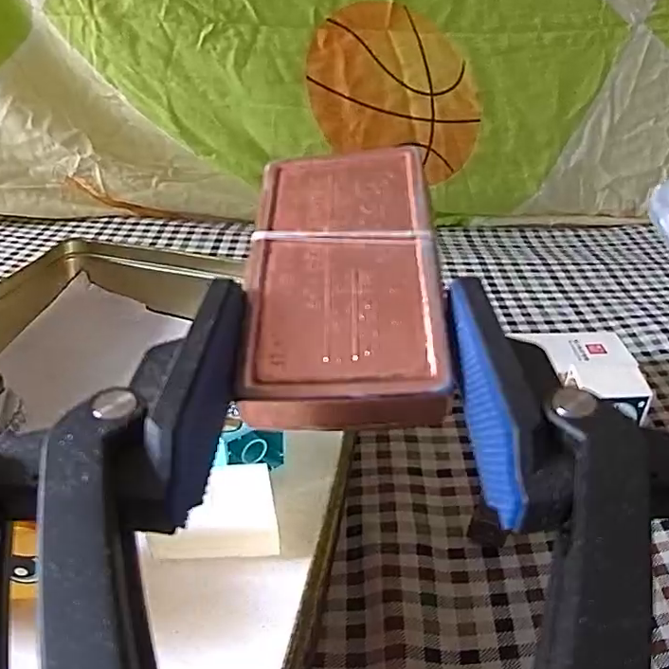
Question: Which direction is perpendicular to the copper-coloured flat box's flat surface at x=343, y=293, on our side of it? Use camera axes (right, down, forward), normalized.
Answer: x=-0.12, y=-0.55, z=-0.83

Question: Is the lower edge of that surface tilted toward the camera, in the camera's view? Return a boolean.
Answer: True

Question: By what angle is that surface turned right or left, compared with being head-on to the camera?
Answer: Left by 8 deg.

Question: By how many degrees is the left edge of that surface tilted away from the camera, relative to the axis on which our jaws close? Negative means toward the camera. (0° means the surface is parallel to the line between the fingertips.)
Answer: 7

